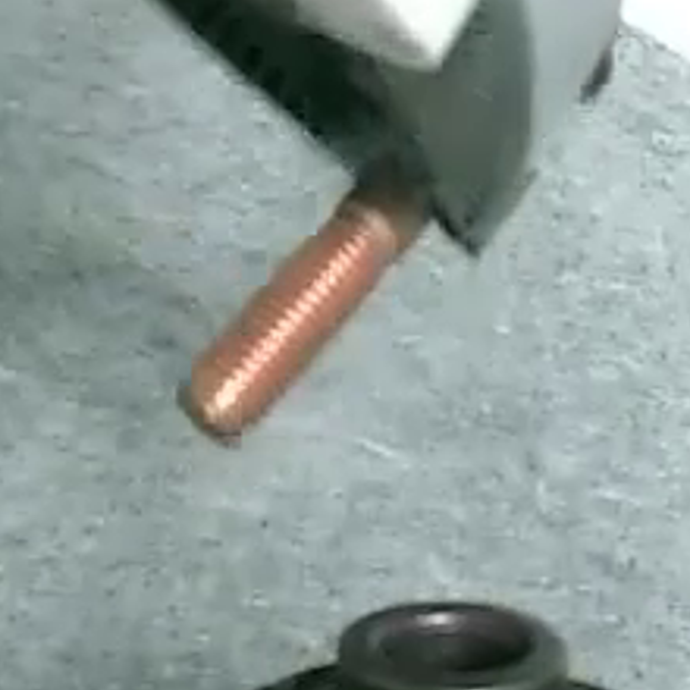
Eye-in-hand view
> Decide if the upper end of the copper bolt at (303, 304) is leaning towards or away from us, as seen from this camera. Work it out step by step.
Ends: upper (408, 183); lower (198, 425)
Axis, lower to upper (right, down, forward): [0.58, -0.70, 0.41]
Result: away
